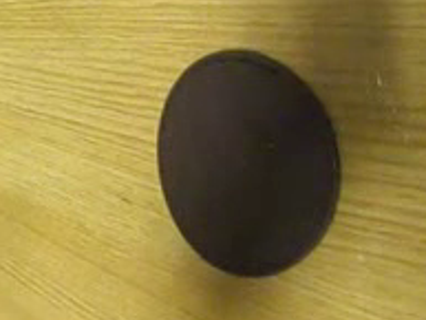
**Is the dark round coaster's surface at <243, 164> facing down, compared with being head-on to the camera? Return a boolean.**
True

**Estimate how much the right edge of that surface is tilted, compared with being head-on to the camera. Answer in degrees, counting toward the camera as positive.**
42

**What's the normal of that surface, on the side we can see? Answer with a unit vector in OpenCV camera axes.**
x=-0.68, y=0.24, z=-0.69

